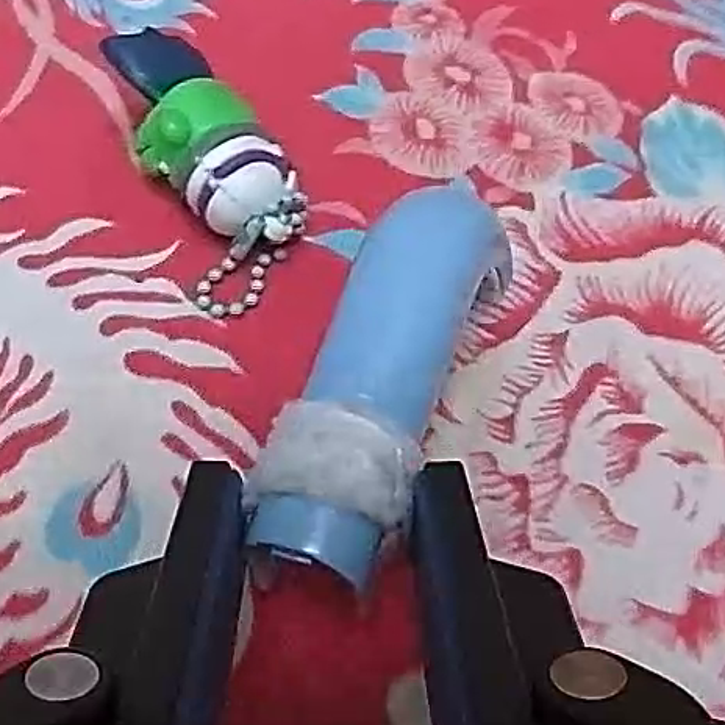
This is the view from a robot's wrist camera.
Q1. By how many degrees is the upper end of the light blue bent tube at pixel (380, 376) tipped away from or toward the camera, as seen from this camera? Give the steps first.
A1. Ends: upper (461, 183); lower (296, 566)
Axis, lower to upper (right, down, forward): [0.36, -0.80, 0.48]
Result: 30 deg away

